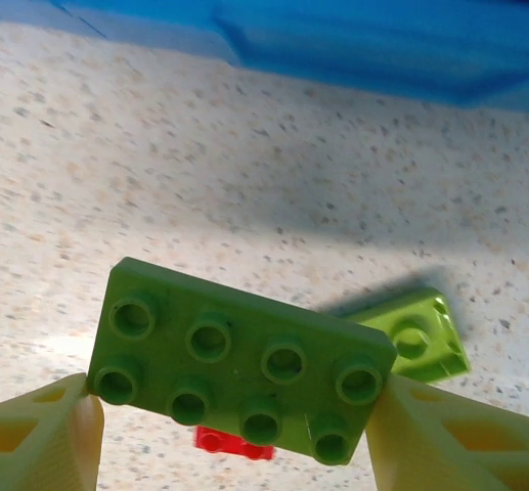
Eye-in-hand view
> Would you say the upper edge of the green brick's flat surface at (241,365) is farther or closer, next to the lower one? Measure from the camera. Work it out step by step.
Normal (right, down, forward): (0.00, 0.18, -0.98)
Result: Closer.
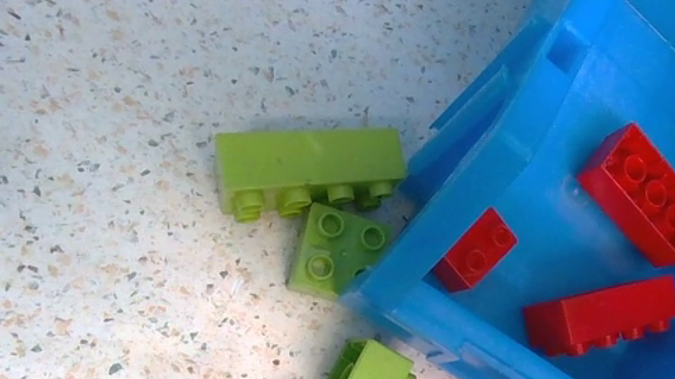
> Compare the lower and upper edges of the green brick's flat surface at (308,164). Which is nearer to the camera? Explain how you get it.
Normal (right, down, forward): (0.22, -0.29, -0.93)
Result: The lower edge.
